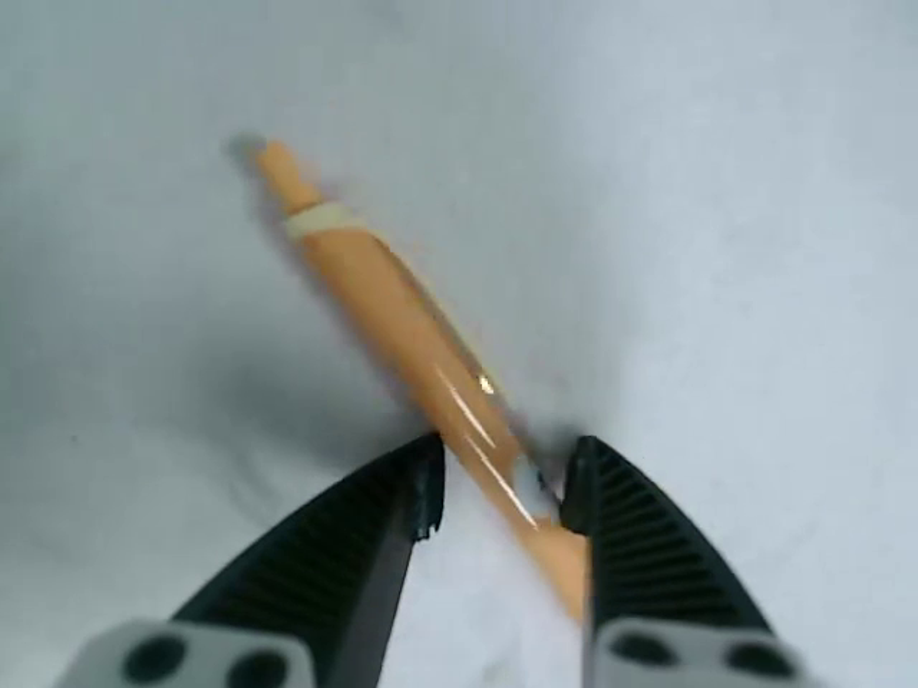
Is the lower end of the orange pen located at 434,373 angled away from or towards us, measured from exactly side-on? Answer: Away from us.
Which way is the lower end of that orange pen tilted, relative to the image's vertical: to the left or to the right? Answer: To the right.
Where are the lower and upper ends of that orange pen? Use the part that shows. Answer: 598,605 and 270,142
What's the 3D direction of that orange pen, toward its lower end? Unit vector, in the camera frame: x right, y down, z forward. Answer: [0.55, 0.80, 0.22]
